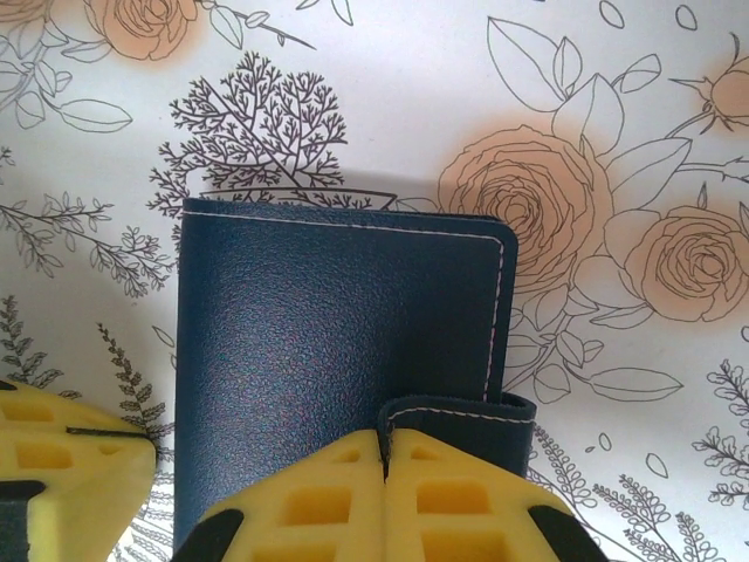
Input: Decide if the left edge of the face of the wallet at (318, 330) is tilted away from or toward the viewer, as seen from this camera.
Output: away
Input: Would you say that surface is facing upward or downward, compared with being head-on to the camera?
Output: down
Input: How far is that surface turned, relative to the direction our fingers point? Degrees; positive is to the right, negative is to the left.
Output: -10
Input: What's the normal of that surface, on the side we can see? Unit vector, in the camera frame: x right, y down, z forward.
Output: x=-0.18, y=0.10, z=-0.98
